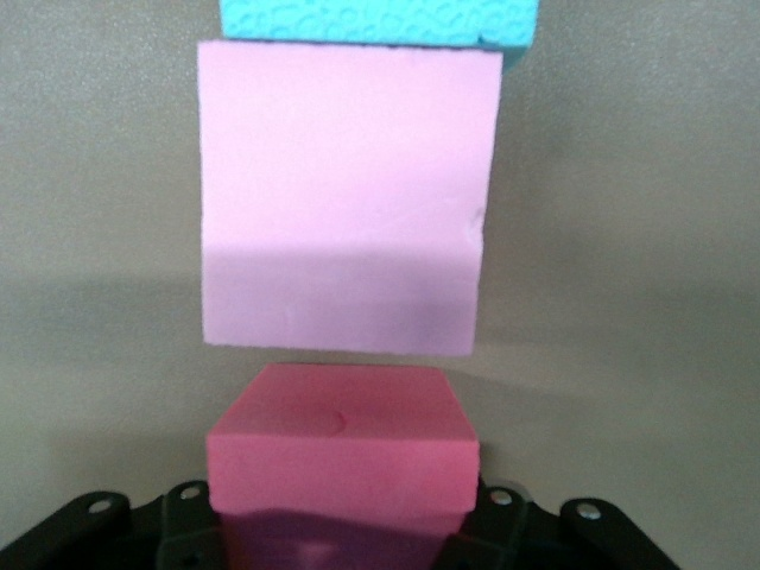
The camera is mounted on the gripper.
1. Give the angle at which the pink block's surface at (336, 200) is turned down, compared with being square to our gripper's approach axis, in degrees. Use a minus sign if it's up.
6
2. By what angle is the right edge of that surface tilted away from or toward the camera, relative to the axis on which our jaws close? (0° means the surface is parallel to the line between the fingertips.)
1° toward the camera
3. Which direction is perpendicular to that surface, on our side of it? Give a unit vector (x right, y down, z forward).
[-0.03, 0.18, -0.98]
